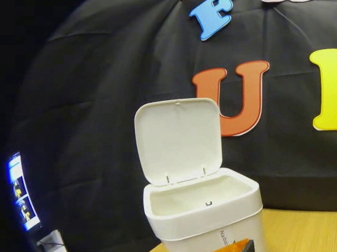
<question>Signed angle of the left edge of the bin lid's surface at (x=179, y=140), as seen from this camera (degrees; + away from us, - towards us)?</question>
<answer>-15</answer>
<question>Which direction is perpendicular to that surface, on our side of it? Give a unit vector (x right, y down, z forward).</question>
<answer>x=0.19, y=0.06, z=-0.98</answer>
